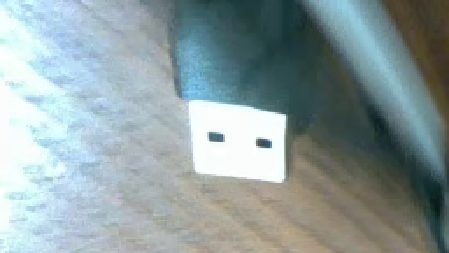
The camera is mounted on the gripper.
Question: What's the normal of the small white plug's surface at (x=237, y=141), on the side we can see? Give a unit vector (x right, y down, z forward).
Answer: [0.02, 0.51, -0.86]

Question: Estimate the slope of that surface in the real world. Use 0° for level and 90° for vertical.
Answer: 1°.

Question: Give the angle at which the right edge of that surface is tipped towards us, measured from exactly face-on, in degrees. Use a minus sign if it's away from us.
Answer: -2

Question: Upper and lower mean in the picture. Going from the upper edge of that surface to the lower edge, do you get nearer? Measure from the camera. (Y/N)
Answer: N

